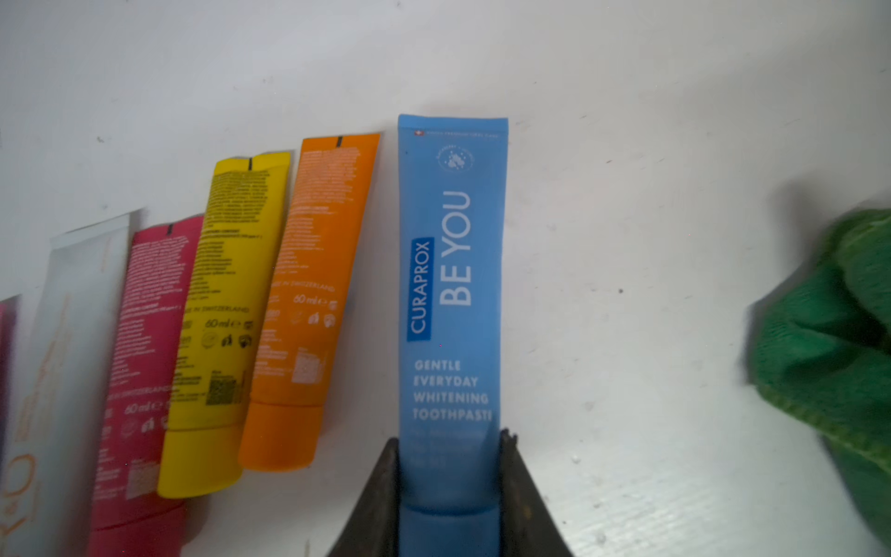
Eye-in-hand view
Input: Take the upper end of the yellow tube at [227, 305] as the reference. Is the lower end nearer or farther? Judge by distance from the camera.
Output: nearer
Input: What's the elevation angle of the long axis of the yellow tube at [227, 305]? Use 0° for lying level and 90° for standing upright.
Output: 6°
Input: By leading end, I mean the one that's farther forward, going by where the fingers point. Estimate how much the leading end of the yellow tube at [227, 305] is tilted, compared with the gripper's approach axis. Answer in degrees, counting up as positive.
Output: 44
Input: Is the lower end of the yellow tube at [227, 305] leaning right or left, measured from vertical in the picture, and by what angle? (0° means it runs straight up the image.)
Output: left by 10°
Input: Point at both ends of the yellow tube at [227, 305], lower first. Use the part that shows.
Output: [194, 497] and [256, 141]
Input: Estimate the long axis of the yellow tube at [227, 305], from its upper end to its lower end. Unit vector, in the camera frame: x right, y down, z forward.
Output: x=0.04, y=0.95, z=-0.31
